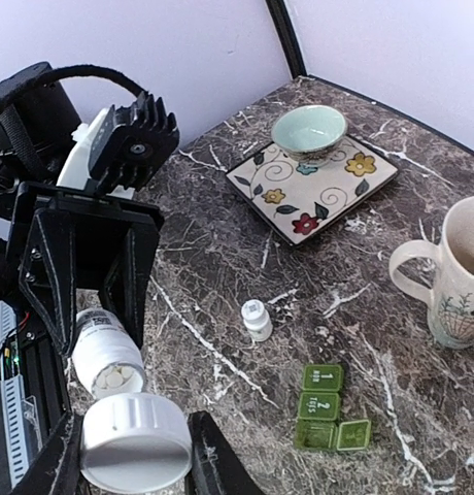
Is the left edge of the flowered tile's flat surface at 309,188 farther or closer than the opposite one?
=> farther
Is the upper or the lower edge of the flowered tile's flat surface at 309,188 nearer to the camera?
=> the lower edge
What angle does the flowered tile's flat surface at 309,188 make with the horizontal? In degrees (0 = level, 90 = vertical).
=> 0°
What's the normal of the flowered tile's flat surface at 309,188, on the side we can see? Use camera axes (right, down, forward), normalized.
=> (-0.27, -0.61, -0.75)
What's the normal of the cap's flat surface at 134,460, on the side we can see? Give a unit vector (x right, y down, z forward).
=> (0.33, 0.36, -0.87)
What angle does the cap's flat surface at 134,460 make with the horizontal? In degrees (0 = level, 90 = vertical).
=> 70°
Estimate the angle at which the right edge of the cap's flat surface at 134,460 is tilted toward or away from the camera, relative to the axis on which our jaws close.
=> away from the camera by 4°
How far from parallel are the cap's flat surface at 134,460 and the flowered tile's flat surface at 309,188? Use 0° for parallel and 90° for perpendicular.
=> 70°
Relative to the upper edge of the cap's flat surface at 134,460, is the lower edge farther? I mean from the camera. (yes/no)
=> yes
